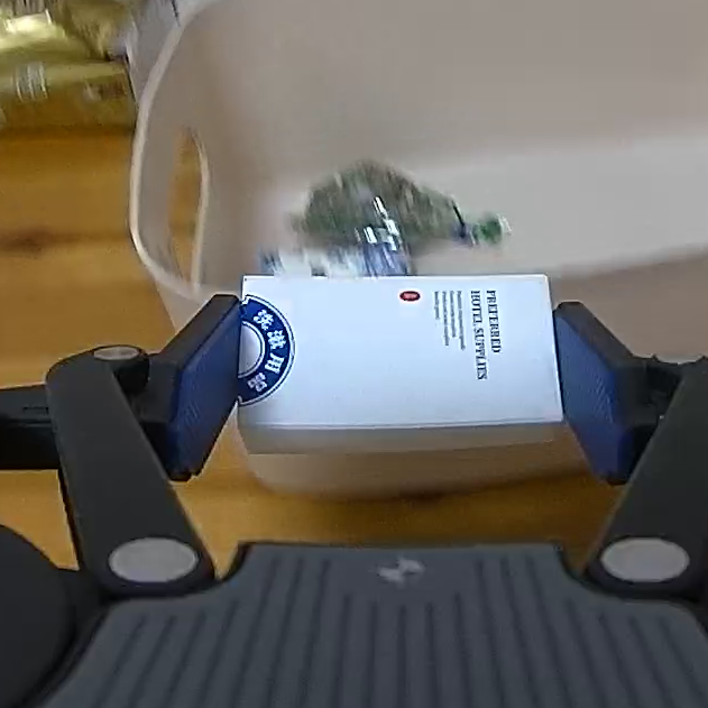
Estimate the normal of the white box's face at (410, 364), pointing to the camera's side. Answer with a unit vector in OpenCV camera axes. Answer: x=-0.05, y=-0.28, z=-0.96
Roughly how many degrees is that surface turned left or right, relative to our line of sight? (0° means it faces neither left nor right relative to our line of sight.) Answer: 0°.
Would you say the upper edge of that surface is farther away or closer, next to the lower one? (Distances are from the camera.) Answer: Farther away.
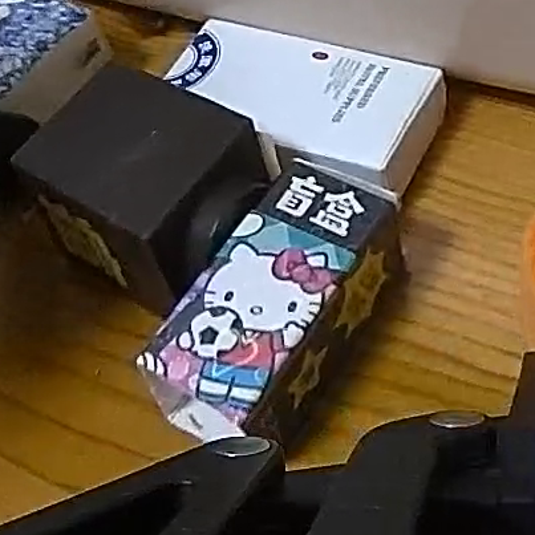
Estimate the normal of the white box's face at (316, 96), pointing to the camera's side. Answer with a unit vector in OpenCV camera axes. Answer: x=-0.23, y=-0.58, z=-0.78
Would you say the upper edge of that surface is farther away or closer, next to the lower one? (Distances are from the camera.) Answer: Farther away.
